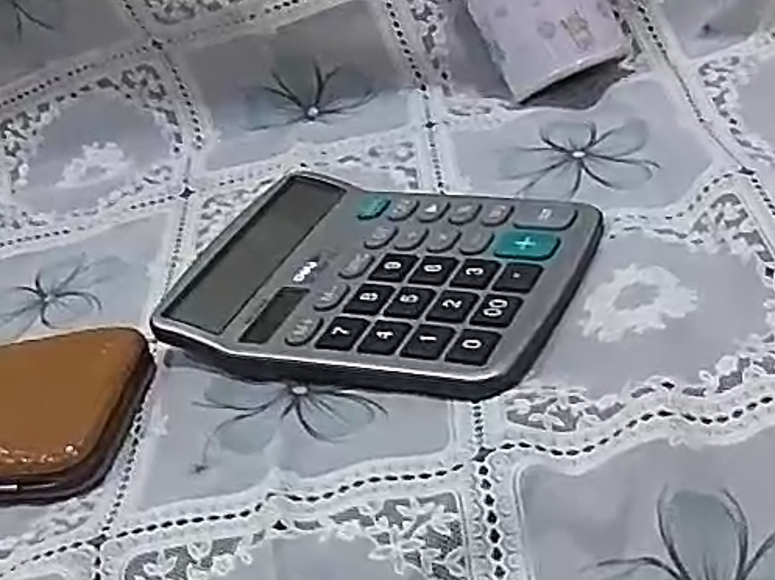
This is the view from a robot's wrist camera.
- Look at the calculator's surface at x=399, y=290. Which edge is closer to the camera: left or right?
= Right
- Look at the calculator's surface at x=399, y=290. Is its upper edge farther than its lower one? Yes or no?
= Yes
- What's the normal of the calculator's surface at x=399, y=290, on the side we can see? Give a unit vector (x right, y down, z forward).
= x=-0.21, y=-0.81, z=-0.54
